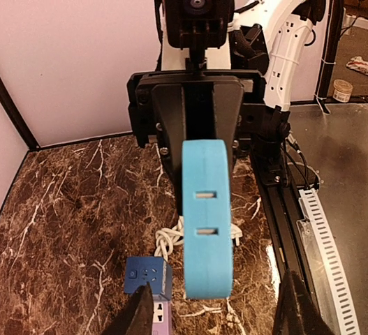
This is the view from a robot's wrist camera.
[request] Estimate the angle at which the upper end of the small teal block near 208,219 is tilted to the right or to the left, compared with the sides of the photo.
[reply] 0 degrees
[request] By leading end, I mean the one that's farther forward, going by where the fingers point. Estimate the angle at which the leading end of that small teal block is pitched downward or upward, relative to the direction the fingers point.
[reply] 48 degrees up
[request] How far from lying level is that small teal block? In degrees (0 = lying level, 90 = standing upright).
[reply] 23 degrees
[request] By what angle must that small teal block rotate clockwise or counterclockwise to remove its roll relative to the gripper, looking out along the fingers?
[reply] turn it 2 degrees CCW
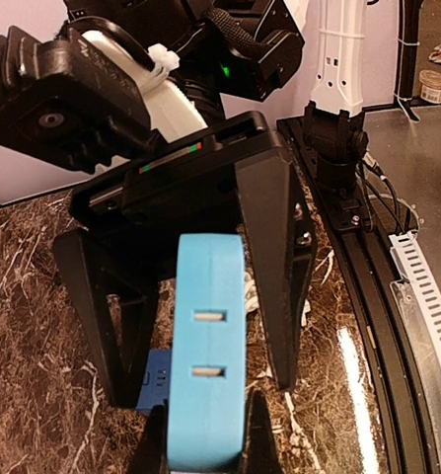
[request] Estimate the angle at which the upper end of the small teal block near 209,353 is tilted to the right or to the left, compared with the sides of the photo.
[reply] 1 degree right
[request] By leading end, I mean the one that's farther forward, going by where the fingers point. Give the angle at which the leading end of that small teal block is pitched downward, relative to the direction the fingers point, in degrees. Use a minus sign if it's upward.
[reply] -41
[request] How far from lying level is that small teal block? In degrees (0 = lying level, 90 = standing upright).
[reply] 14 degrees
